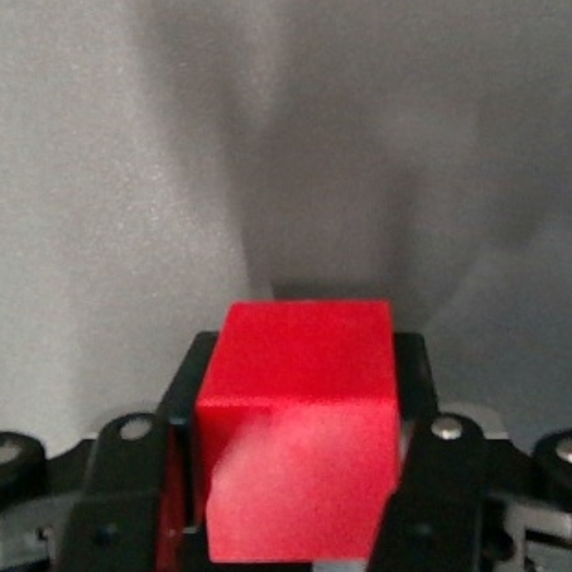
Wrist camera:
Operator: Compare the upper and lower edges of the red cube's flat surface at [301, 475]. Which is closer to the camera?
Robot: Upper
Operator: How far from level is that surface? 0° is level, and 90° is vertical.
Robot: 12 degrees
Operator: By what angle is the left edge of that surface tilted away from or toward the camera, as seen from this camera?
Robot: 3 degrees away
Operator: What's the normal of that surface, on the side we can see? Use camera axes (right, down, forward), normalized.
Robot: x=-0.07, y=0.36, z=-0.93
